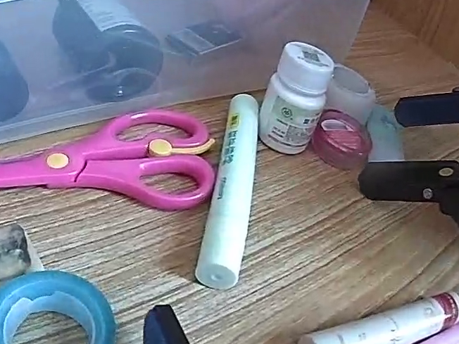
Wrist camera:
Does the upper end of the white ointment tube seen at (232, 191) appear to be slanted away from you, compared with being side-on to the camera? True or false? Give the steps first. Ends: upper (244, 94); lower (214, 288)
Axis, lower to upper (right, down, forward): x=0.11, y=-0.67, z=0.74
Result: true
